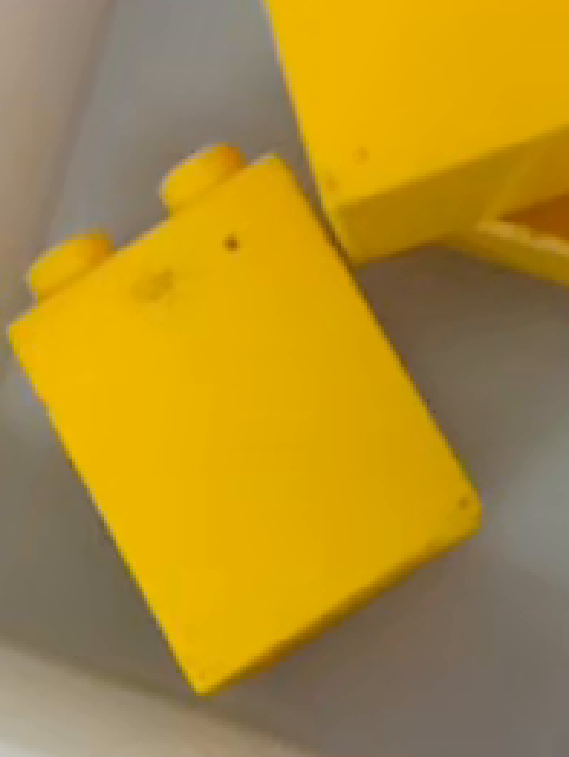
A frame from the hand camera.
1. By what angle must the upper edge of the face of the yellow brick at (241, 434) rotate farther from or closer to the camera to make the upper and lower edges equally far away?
Turn it 4° closer to the camera
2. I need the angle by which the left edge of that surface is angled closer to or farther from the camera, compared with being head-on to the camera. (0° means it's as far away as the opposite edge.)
7° farther from the camera
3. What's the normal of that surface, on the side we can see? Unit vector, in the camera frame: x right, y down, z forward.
[-0.10, -0.10, -0.99]
